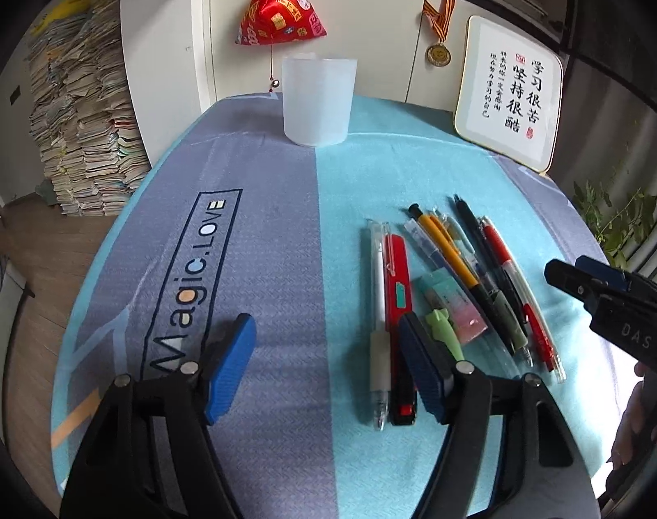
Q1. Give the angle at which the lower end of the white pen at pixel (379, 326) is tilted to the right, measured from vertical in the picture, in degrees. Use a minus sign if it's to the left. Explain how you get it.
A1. Ends: lower (378, 430); upper (375, 220)
Result: 1

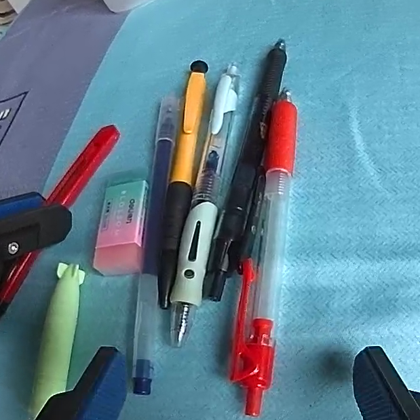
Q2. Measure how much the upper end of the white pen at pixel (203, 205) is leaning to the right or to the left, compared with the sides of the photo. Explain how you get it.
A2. Ends: upper (233, 64); lower (177, 346)
Result: To the right by 11°.

